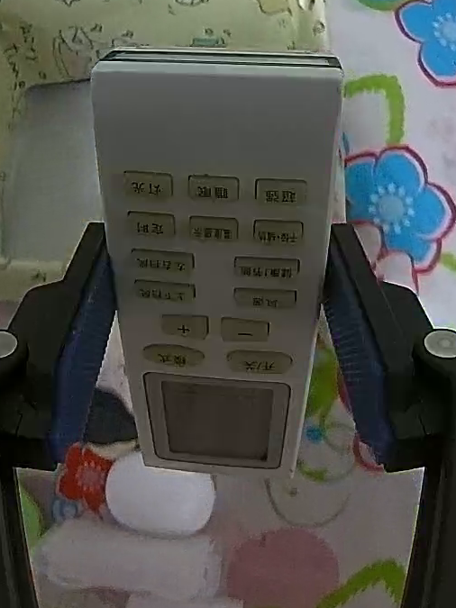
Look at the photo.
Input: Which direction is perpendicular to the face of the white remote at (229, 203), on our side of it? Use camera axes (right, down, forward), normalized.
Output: x=-0.11, y=0.63, z=-0.77
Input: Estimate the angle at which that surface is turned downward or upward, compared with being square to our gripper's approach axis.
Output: 3 degrees down
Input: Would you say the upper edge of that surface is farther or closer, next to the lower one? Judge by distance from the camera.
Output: Closer
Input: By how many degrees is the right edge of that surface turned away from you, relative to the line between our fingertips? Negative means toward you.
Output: -7
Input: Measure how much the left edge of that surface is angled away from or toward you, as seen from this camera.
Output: 7 degrees away
